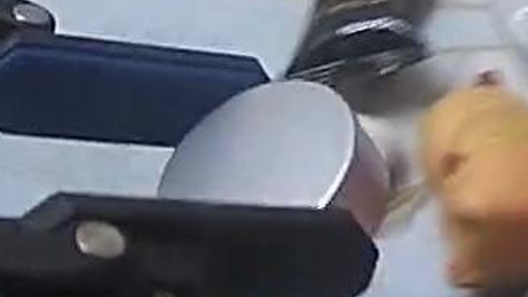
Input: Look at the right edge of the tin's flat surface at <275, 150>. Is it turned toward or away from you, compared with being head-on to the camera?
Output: Toward.
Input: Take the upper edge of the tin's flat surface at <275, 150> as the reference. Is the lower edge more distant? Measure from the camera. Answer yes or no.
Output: No.
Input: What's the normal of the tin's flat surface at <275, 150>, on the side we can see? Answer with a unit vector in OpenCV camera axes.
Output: x=-0.34, y=-0.64, z=-0.69
